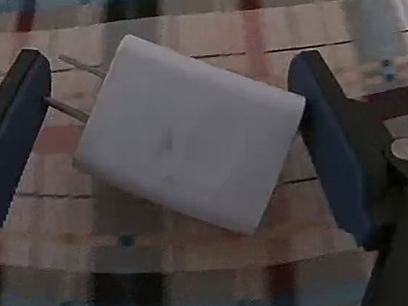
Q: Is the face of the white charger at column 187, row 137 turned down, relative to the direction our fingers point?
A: No.
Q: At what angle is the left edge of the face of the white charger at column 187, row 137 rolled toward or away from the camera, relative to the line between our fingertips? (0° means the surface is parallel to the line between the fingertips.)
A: 6° away.
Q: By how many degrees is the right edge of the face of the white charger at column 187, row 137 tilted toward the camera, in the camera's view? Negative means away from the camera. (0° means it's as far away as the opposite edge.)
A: 3
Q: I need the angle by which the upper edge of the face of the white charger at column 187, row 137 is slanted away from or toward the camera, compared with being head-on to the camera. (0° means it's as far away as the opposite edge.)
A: 6° toward.
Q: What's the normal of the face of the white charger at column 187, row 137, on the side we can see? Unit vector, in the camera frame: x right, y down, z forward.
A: x=-0.01, y=0.15, z=-0.99
